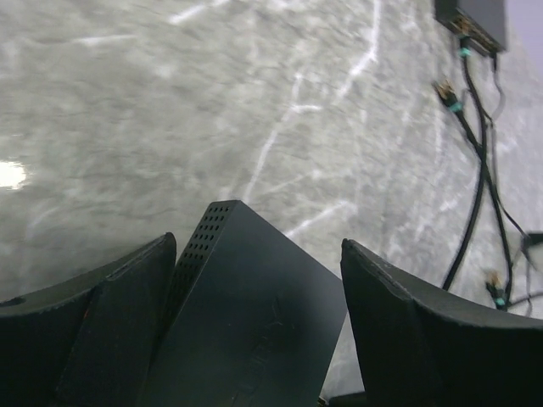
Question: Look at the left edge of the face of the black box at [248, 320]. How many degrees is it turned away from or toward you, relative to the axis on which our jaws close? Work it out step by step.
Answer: Normal (right, down, forward): x=0.64, y=-0.08, z=-0.77
Line between the fingertips: x=1.00, y=0.01, z=0.00
Result: Toward by 40 degrees.

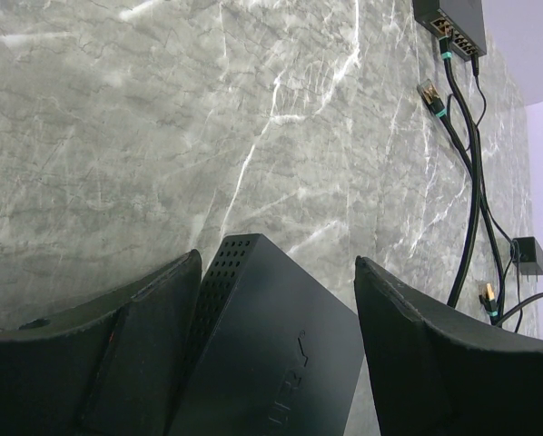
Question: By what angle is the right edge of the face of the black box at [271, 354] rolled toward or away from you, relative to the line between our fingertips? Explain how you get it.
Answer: Normal (right, down, forward): x=0.68, y=-0.08, z=-0.73
Line between the fingertips: x=1.00, y=0.01, z=-0.06
Result: Away by 46 degrees.

